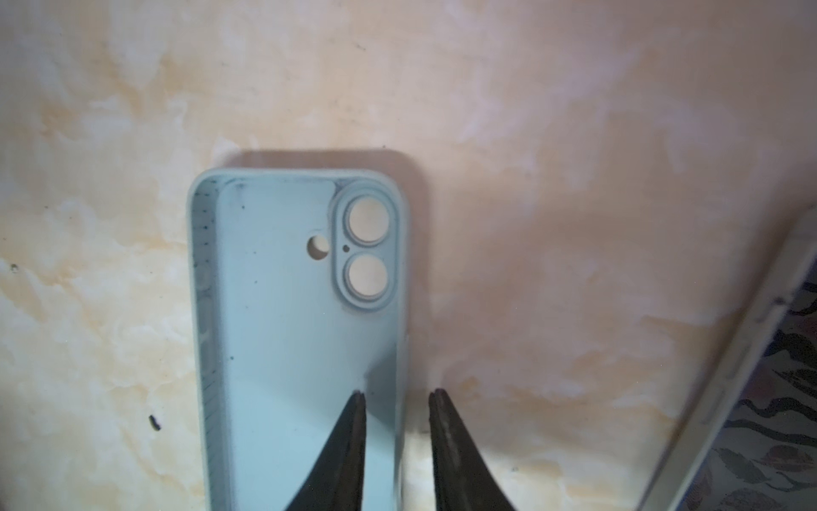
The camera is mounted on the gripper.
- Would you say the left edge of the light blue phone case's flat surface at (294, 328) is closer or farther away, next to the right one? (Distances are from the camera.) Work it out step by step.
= Normal (right, down, forward): x=-0.09, y=0.17, z=-0.98
Result: farther away
